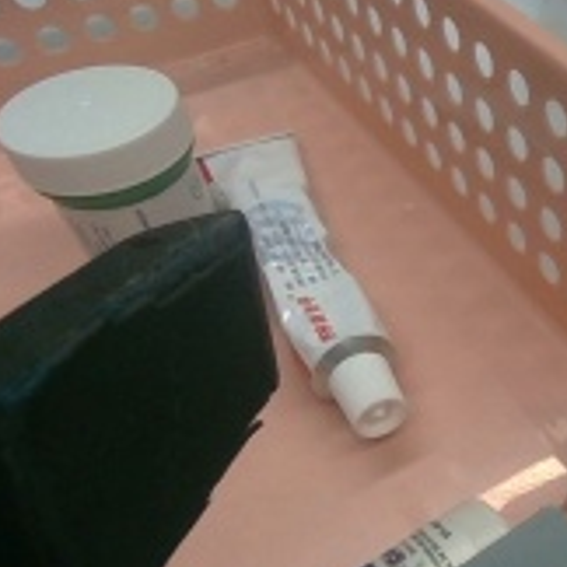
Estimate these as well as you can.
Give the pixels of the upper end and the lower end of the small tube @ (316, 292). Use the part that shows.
(244, 141) and (384, 435)
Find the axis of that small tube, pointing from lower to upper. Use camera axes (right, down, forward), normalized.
(-0.25, -0.62, 0.74)
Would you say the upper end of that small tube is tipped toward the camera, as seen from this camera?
no
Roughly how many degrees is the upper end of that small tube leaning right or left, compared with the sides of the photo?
left by 25 degrees
